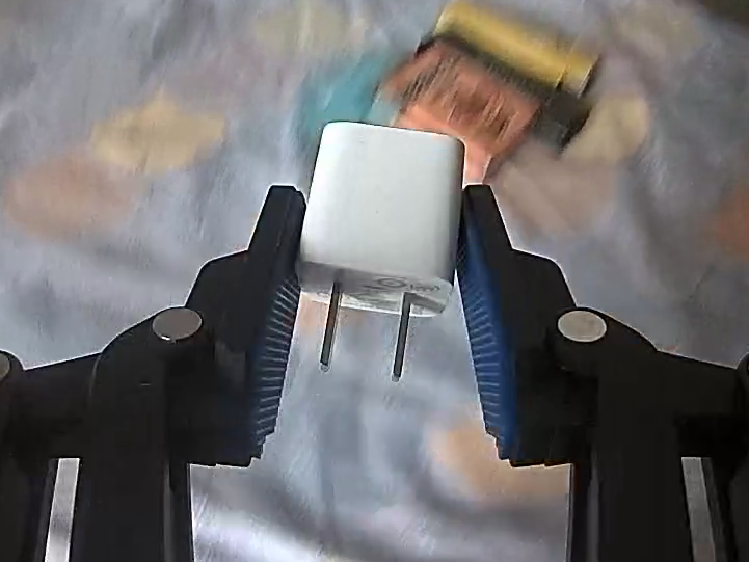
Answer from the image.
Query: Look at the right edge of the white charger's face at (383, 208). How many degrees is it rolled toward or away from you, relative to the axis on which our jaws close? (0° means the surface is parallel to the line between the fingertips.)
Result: Away from me by 1 deg
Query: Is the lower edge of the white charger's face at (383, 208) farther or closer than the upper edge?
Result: Closer
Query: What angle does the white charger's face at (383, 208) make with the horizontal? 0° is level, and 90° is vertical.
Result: 13 deg
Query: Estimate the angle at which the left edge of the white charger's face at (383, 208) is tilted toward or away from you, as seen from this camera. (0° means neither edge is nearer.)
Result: Toward me by 3 deg
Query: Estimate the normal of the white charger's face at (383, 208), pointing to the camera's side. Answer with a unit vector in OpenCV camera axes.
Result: (0.03, -0.25, -0.97)
